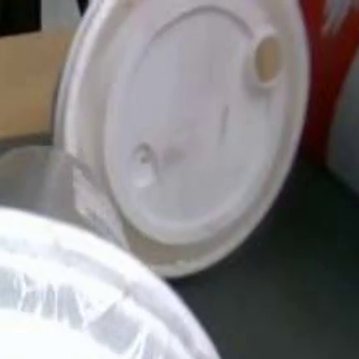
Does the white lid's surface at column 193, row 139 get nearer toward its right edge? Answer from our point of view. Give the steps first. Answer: Normal (right, down, forward): x=0.37, y=0.13, z=-0.92
Result: Nope.
